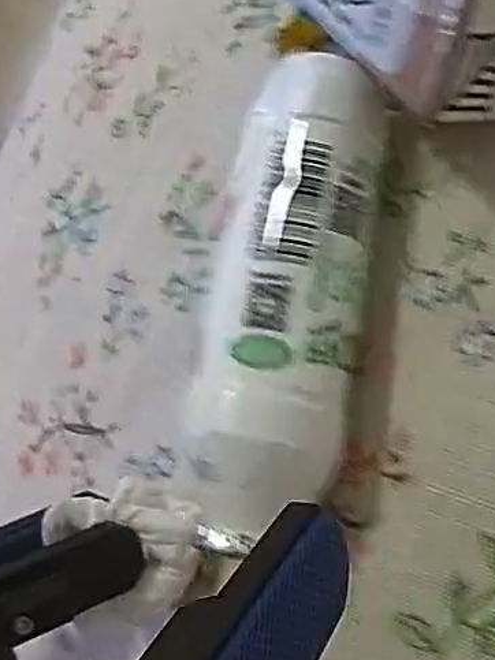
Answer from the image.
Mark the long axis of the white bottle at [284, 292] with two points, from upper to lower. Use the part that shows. [333, 54] and [255, 534]
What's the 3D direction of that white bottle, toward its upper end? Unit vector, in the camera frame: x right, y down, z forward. x=0.16, y=-0.97, z=0.17
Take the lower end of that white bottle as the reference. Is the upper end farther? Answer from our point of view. Yep
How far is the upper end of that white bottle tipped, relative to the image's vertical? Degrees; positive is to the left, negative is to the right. -9
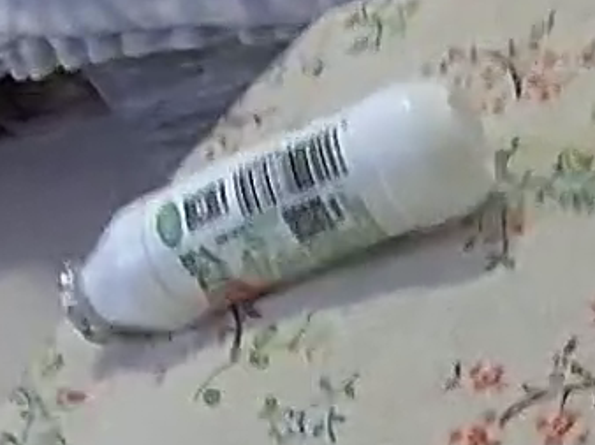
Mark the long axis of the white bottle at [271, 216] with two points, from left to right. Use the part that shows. [65, 313] and [485, 135]
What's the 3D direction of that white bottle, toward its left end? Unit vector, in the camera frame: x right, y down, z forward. x=-0.86, y=0.36, z=0.35
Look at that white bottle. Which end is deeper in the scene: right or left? Left
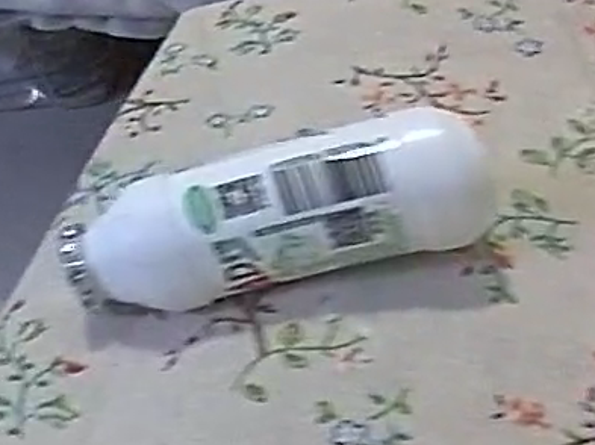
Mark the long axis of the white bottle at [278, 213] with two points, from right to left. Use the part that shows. [489, 165] and [69, 276]
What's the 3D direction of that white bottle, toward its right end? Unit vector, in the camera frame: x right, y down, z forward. x=0.96, y=-0.29, z=-0.04
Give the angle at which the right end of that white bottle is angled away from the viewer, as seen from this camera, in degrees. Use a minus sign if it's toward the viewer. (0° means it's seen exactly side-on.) -3
